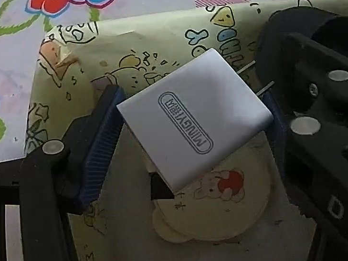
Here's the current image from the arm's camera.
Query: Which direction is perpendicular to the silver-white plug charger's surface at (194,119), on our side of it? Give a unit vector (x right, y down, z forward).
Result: x=-0.03, y=-0.24, z=-0.97
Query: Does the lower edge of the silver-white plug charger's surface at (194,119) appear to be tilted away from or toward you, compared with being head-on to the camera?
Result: Toward.
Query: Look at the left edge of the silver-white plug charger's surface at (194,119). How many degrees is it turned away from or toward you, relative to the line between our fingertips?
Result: 1 deg toward.
